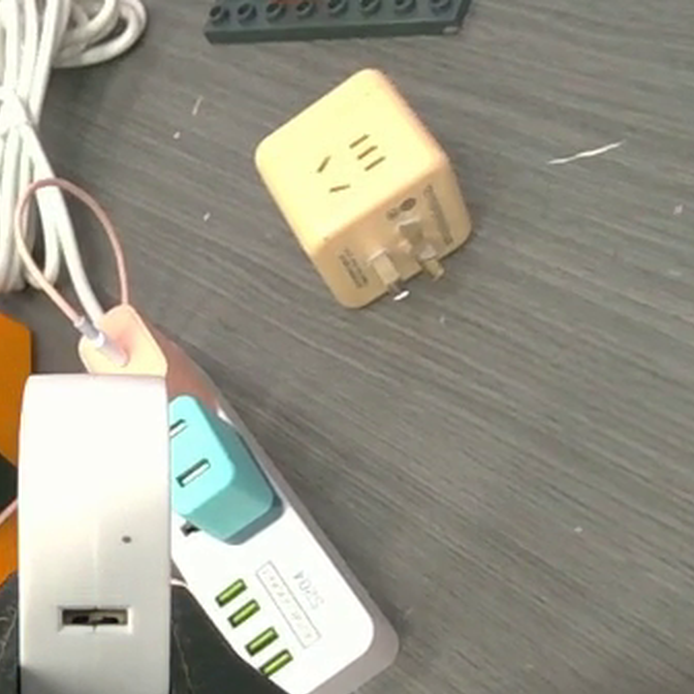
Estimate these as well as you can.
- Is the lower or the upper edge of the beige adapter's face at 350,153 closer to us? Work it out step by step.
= Normal (right, down, forward): x=-0.31, y=-0.40, z=-0.86
Result: the lower edge
